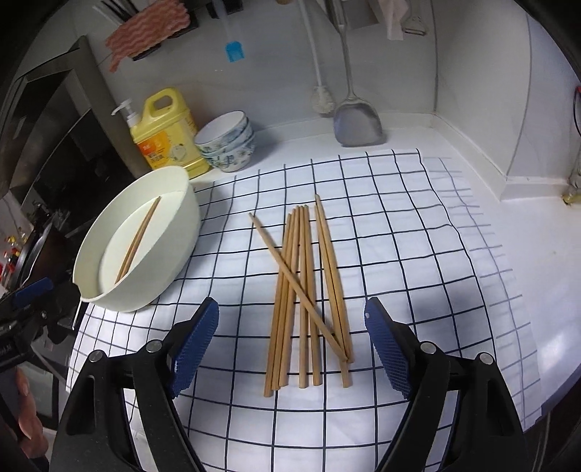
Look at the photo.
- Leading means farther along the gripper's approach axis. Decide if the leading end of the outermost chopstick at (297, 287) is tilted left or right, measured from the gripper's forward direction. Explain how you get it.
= Ends: upper (250, 212); lower (344, 361)
Axis, lower to upper (right, down, forward): x=-0.46, y=-0.62, z=0.64
Fingers: x=0.00, y=-0.20, z=0.98
Result: left
